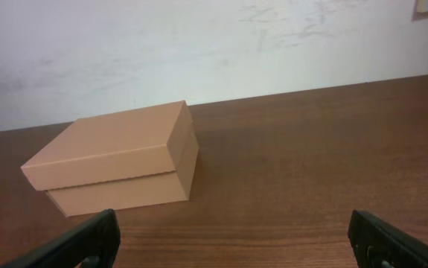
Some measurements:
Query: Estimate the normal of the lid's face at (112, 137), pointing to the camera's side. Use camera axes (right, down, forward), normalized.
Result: x=-0.22, y=-0.84, z=-0.50
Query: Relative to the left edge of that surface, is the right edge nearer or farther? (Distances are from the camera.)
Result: Nearer.
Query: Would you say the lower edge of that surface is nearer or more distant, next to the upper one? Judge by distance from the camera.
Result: Nearer.
